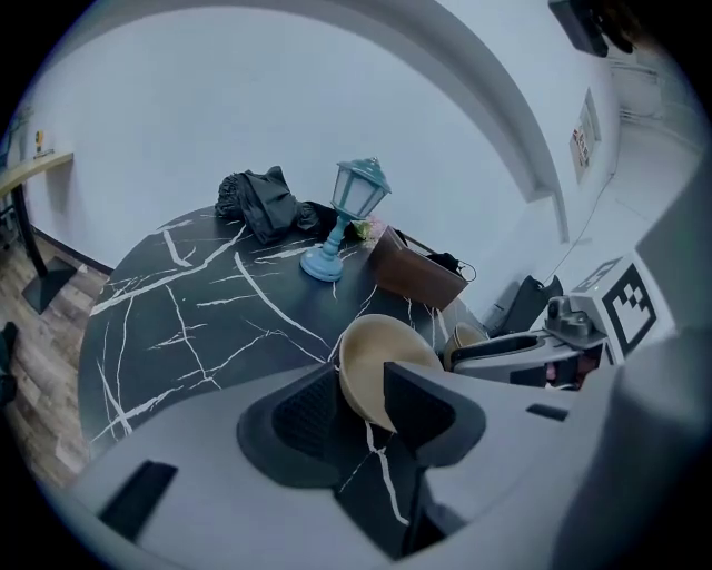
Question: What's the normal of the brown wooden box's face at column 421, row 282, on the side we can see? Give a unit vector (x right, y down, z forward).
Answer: (0.07, 0.61, -0.79)

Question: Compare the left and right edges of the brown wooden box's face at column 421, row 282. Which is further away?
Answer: right

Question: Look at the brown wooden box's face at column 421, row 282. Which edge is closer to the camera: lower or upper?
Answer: upper

